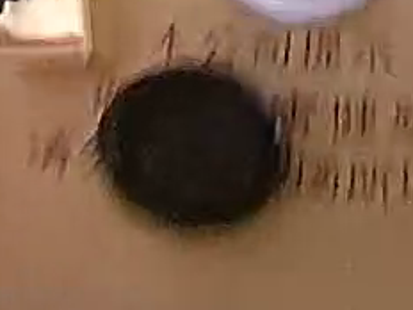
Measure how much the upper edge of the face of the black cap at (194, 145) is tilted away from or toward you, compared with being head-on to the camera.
5 degrees toward
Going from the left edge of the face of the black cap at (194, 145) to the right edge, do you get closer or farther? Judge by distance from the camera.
Closer
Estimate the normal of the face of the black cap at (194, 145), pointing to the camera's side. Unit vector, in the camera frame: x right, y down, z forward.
(-0.23, 0.09, -0.97)
